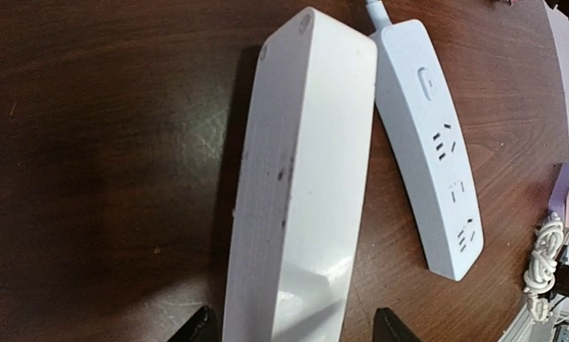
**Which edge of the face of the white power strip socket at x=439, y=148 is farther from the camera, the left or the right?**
The right edge.

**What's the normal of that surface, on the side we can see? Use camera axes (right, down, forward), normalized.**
[0.43, 0.03, -0.90]

